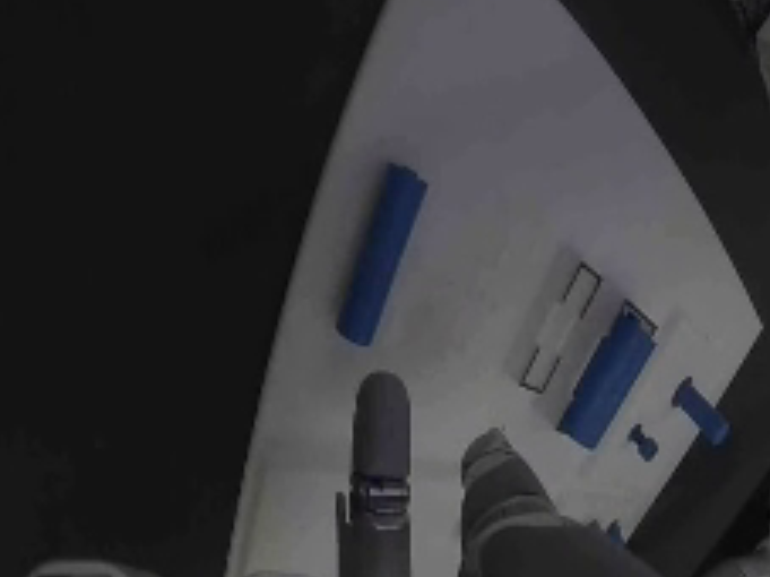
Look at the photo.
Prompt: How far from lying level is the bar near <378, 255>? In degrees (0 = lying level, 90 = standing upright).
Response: 3 degrees

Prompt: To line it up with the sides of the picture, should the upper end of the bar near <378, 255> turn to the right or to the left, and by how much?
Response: Turn it 18 degrees left

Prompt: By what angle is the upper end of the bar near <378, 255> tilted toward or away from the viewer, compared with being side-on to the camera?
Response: 8 degrees toward

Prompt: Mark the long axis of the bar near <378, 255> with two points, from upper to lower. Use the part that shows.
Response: <408, 168> and <351, 342>

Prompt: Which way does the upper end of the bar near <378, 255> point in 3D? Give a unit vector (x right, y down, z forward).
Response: [0.37, -0.91, -0.17]

